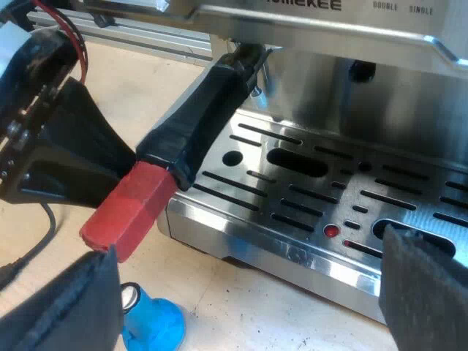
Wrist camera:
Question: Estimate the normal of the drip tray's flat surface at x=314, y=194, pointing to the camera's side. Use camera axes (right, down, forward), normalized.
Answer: [-0.23, -0.63, -0.75]

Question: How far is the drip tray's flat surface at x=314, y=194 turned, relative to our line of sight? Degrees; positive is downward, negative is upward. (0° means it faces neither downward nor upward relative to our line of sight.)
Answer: -37

